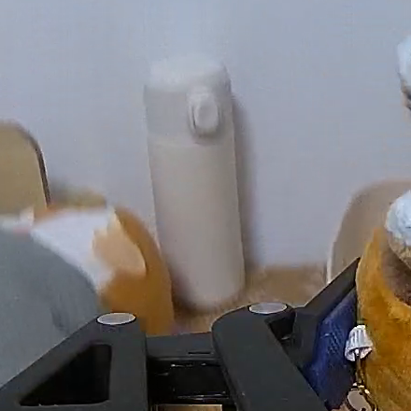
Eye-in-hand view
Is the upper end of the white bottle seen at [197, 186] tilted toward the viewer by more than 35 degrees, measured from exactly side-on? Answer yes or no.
no
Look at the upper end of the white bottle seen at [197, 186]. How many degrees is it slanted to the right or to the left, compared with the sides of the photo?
to the left by 7 degrees
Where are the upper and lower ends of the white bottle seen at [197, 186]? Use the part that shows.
[186, 58] and [215, 312]
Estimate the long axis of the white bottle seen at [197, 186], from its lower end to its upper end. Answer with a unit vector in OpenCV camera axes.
[-0.10, -0.89, -0.45]
